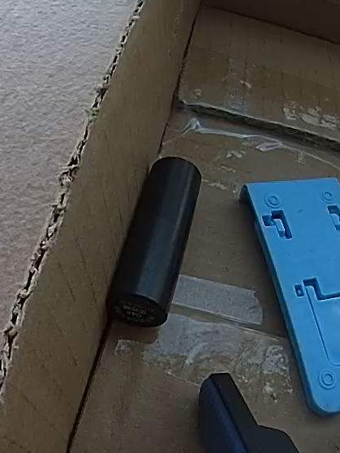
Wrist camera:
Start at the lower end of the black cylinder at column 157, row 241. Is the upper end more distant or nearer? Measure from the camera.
More distant.

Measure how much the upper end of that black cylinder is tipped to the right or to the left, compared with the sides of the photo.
Right by 15°.

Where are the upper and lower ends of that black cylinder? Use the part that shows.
column 179, row 157 and column 134, row 324

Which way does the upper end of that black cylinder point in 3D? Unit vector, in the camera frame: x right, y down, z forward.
[0.20, -0.79, 0.58]

